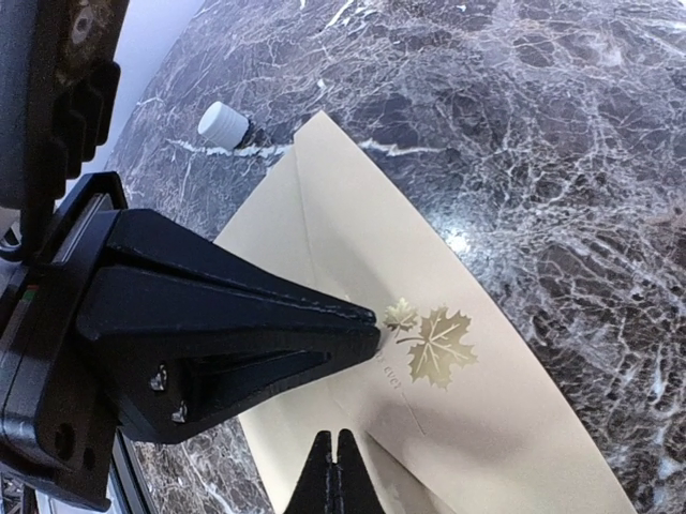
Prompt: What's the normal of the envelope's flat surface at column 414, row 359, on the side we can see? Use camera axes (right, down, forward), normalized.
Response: x=-0.60, y=-0.29, z=-0.75

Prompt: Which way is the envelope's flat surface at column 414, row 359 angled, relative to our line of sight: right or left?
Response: Left

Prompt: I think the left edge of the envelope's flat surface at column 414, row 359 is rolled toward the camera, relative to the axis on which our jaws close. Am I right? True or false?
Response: False

